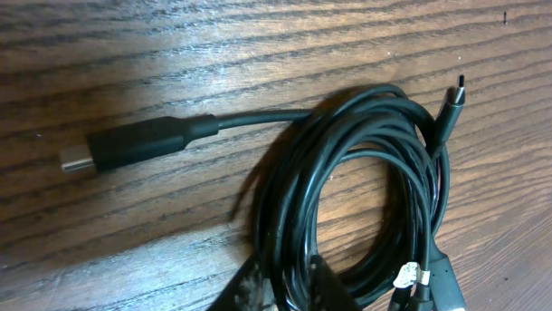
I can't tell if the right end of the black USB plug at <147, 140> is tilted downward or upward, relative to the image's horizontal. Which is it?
Upward
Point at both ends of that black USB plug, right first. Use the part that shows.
<219, 122> and <60, 163>
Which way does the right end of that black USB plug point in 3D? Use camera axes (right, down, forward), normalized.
[0.85, -0.29, 0.45]
